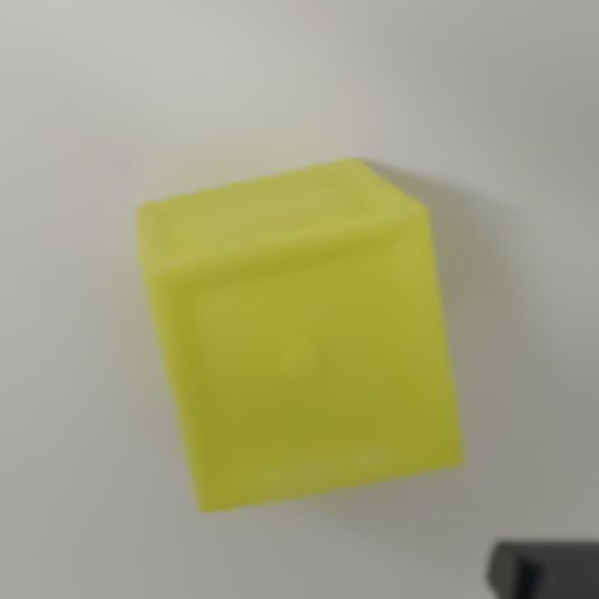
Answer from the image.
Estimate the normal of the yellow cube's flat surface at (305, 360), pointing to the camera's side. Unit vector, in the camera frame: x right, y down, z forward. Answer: x=0.20, y=0.27, z=-0.94
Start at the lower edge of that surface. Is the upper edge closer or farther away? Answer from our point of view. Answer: closer
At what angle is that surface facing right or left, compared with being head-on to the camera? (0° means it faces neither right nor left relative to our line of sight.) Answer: 13 degrees right
